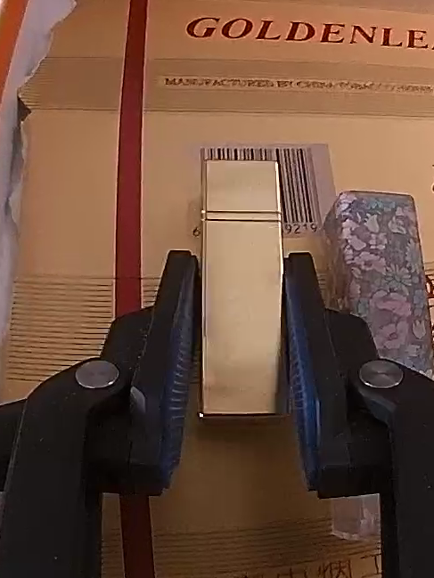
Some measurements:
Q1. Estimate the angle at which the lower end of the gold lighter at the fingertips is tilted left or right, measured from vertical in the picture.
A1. 0°

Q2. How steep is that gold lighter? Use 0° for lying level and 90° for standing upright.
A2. 6°

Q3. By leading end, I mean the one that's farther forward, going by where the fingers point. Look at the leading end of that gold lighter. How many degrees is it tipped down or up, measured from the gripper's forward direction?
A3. Up by 41°

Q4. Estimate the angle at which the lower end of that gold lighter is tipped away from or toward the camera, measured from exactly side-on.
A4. Toward by 17°

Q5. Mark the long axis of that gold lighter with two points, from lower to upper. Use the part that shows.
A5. (242, 417) and (241, 160)

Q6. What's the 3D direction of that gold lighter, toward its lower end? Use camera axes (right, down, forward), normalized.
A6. (-0.02, 0.96, -0.28)

